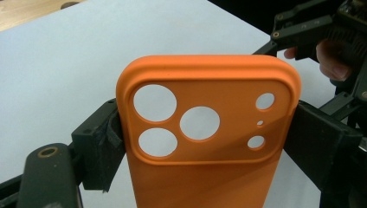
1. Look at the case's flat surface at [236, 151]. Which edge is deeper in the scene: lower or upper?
lower
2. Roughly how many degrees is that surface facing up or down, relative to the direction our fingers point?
9 degrees down
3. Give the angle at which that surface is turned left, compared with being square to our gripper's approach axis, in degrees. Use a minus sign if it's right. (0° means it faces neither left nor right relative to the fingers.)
-2
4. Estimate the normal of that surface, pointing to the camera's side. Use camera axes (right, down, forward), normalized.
[0.04, 0.45, -0.89]
